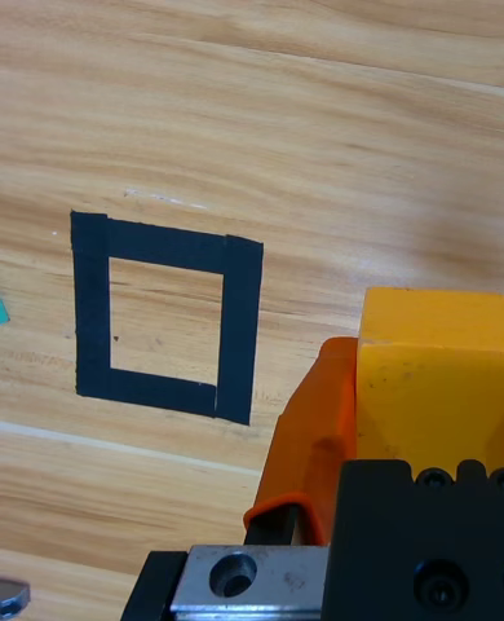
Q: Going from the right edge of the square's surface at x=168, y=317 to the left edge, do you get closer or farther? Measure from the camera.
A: Farther.
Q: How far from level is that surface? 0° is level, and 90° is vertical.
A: 0°.
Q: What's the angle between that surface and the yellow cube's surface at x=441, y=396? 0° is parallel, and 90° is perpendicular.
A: 11°.
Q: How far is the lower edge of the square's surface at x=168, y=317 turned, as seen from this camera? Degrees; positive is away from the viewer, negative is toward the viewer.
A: 17
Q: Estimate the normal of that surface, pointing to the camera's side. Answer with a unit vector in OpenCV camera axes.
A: (-0.37, 0.24, -0.90)
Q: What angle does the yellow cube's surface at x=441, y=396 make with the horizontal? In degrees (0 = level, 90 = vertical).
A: 11°.
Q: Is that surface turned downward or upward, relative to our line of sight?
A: Down.
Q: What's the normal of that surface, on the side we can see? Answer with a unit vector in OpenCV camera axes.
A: (-0.27, 0.40, -0.88)
